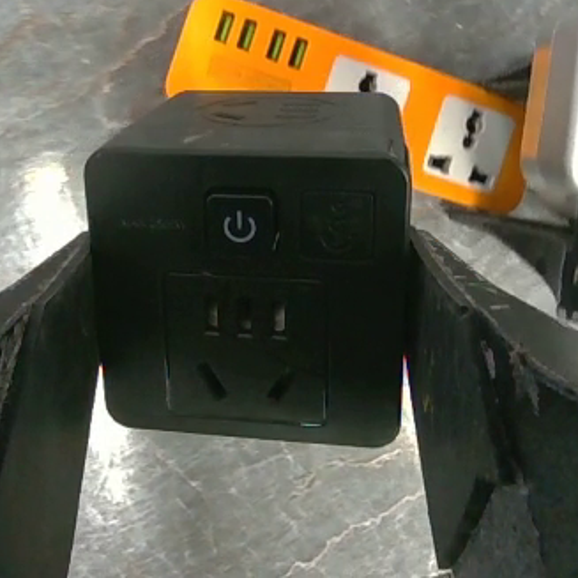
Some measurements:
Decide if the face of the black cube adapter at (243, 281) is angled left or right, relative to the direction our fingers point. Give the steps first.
Normal (right, down, forward): [-0.08, 0.35, -0.93]
Fingers: [-0.02, -0.88, 0.48]
Result: left
